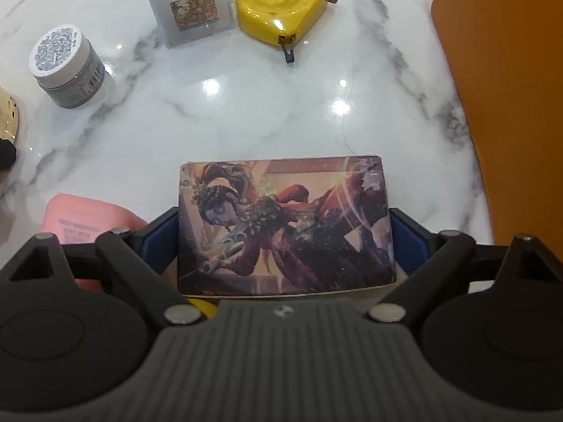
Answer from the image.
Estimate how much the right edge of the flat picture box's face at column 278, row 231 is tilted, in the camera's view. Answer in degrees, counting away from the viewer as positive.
-1
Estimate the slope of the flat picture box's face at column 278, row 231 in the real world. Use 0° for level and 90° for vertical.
1 deg
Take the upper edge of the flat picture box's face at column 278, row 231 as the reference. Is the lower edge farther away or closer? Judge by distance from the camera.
closer
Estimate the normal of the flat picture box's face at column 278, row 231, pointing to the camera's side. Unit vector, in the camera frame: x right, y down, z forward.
[-0.01, -0.23, -0.97]
